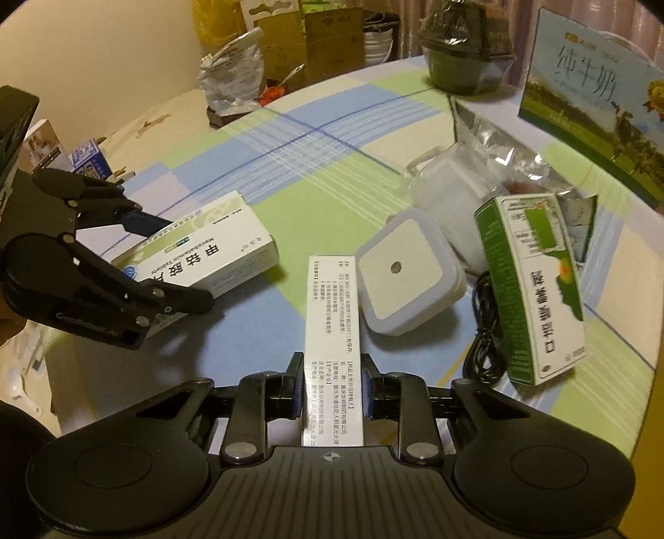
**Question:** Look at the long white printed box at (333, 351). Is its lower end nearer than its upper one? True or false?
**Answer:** true

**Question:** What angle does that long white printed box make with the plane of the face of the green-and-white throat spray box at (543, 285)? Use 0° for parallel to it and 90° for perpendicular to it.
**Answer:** 24°

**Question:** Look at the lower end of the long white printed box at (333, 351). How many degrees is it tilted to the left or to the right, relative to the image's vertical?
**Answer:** to the right by 1°

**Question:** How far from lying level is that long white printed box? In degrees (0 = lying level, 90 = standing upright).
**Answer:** 1°

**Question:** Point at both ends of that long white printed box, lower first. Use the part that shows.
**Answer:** (334, 446) and (332, 256)

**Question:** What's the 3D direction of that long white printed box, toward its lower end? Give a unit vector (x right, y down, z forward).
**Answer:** x=0.01, y=0.81, z=-0.58

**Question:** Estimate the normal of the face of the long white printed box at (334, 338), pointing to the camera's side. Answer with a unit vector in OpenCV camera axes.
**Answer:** x=-0.01, y=-0.59, z=-0.81

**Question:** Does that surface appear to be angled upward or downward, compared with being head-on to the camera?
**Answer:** upward

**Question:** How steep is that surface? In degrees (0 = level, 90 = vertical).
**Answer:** 3°

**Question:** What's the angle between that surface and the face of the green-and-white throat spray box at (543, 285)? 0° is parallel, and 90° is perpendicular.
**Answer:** 25°

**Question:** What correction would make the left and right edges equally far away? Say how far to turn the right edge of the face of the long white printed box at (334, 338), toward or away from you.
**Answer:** 0°

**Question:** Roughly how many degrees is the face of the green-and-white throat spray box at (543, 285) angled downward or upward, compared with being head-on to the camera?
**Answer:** upward by 11°

